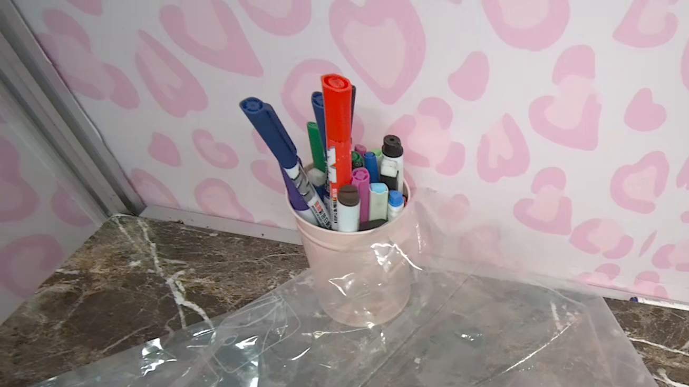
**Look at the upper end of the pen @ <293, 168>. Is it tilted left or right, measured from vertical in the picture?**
Left.

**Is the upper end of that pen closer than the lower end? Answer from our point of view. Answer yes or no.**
Yes.

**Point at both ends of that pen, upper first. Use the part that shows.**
<250, 97> and <329, 228>

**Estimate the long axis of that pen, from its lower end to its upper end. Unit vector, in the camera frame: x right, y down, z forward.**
[-0.30, -0.66, -0.69]

